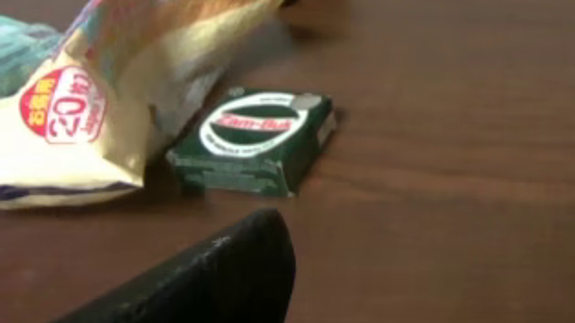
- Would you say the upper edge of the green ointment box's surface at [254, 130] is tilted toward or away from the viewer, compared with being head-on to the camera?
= Away.
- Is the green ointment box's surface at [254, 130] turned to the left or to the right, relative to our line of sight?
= Left.
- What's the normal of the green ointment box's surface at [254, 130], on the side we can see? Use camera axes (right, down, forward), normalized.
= x=-0.22, y=-0.72, z=-0.66
